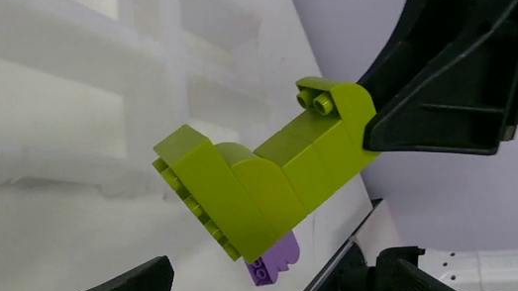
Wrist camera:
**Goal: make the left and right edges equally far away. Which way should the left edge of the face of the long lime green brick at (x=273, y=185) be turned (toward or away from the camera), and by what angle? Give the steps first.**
Normal (right, down, forward): (0.42, 0.22, -0.88)
Result: Turn it away from the camera by 28°

